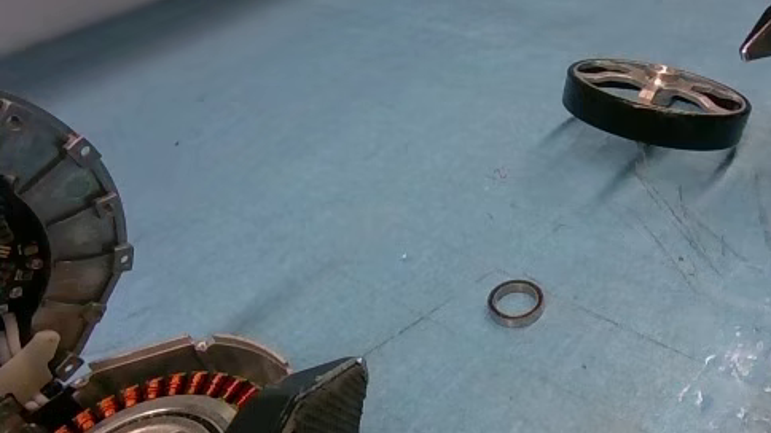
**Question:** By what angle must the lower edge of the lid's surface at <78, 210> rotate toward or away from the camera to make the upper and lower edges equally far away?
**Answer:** Turn it 25 degrees toward the camera.

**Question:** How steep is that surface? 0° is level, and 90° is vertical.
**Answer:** 88 degrees.

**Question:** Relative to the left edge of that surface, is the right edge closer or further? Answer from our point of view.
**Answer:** Further.

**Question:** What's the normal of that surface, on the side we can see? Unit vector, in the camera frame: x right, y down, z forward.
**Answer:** [0.47, 0.43, -0.77]

